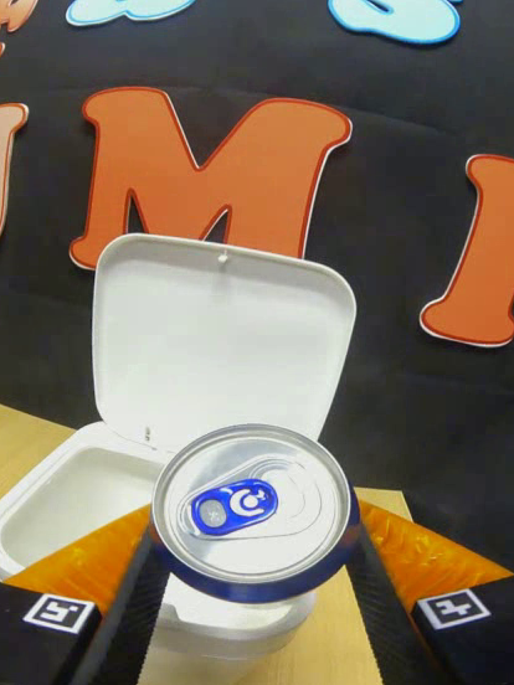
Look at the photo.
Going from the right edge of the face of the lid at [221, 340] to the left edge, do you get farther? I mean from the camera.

Yes

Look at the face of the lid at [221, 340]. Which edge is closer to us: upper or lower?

The upper edge

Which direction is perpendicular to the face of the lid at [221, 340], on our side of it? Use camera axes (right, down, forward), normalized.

[-0.17, 0.33, -0.93]

